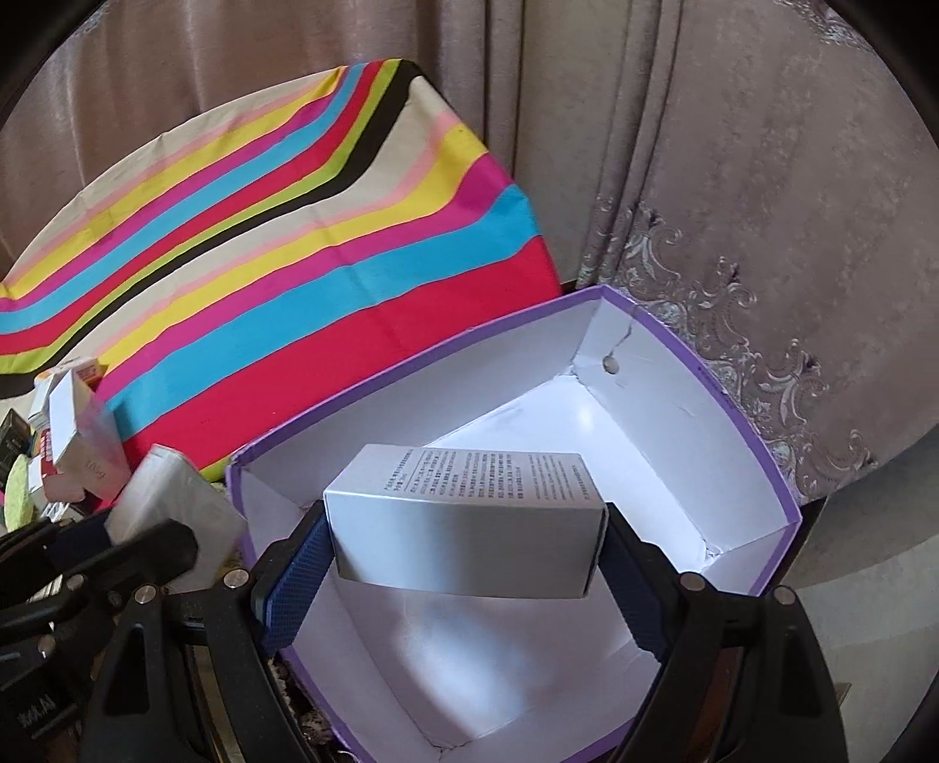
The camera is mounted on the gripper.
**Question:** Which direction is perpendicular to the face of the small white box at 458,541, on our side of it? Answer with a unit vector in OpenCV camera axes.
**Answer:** (-0.07, 0.12, -0.99)

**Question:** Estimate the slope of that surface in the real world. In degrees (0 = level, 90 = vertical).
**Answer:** 42 degrees

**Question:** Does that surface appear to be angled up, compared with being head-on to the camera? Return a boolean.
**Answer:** false

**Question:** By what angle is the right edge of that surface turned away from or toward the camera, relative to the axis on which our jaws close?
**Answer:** 5 degrees toward

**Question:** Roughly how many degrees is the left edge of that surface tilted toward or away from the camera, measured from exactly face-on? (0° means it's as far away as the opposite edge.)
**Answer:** 7 degrees away

